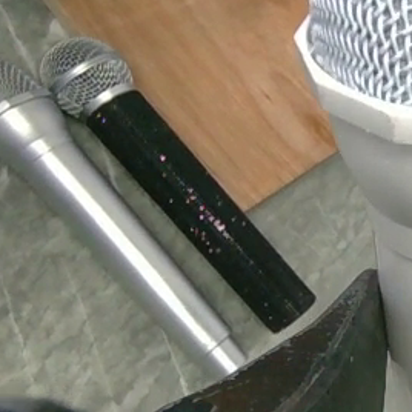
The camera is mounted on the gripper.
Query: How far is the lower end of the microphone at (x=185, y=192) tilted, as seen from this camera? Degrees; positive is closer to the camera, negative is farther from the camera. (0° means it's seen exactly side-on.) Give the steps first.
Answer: Ends: lower (x=297, y=318); upper (x=55, y=45)
Axis, upper to lower (right, down, forward): x=0.63, y=0.77, z=-0.04
Result: 5
